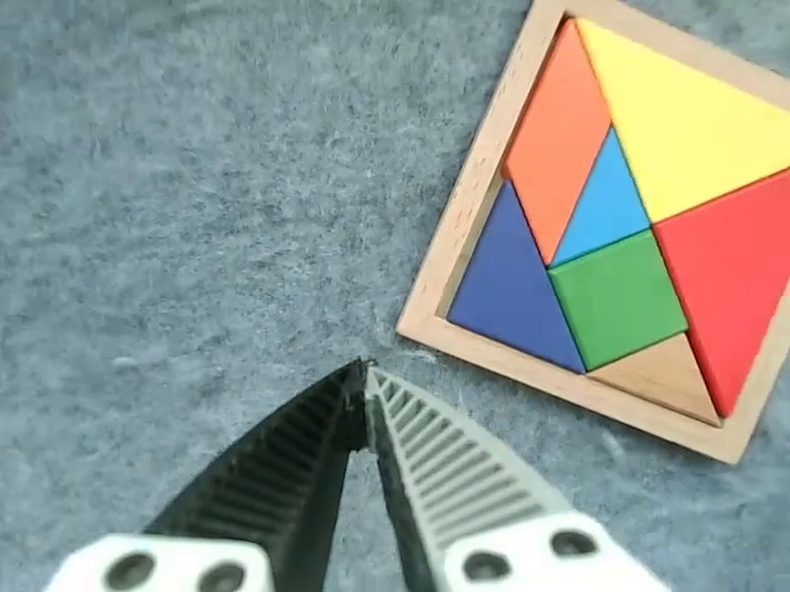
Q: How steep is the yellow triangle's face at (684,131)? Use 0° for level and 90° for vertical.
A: 0 degrees
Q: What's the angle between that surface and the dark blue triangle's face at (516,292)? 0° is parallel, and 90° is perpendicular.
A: 7 degrees
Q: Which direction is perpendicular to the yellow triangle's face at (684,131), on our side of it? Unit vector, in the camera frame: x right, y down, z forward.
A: [0.05, 0.07, -1.00]
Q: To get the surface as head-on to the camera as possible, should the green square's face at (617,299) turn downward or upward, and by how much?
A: turn it up by 5 degrees
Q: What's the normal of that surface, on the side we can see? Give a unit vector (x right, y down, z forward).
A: [0.05, 0.07, -1.00]
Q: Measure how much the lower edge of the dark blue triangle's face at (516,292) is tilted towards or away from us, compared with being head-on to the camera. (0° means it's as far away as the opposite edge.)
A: away by 4 degrees
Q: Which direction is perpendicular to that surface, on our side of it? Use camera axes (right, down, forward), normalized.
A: [-0.06, 0.07, -1.00]
